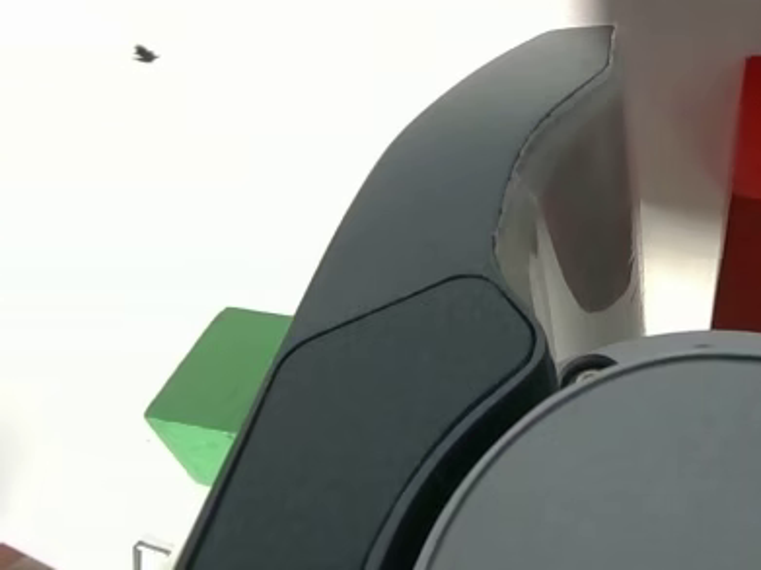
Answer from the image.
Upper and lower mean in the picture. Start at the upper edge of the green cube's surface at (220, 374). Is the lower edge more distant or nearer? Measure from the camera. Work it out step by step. Normal (right, down, forward): [-0.27, -0.66, -0.70]
Result: Nearer
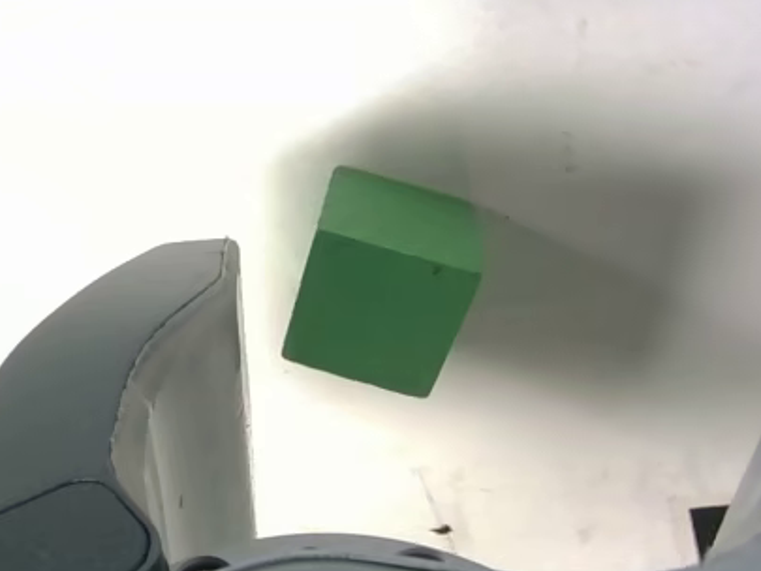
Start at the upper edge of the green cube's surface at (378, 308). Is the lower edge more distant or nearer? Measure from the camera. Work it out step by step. Normal (right, down, forward): [-0.05, 0.51, -0.86]
Result: More distant
